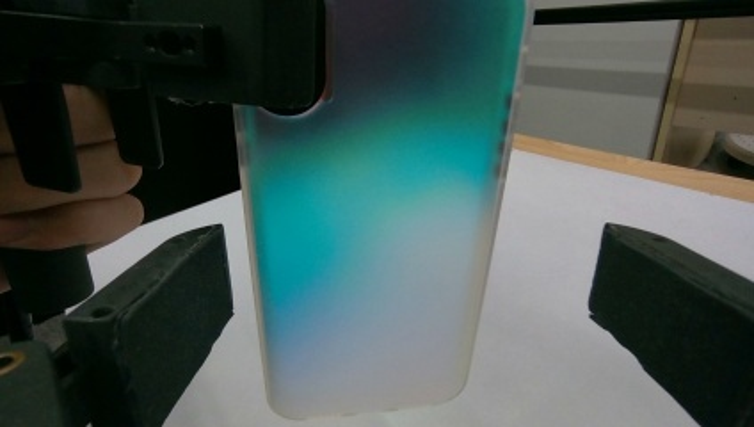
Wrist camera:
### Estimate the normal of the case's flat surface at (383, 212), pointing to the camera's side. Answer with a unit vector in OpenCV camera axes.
[0.13, 0.42, -0.90]

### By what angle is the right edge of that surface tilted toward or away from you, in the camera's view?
Away by 9 degrees

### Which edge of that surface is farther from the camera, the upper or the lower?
Lower

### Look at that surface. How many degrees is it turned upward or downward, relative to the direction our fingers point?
Down by 7 degrees

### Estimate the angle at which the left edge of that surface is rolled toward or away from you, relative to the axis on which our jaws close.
Toward by 7 degrees

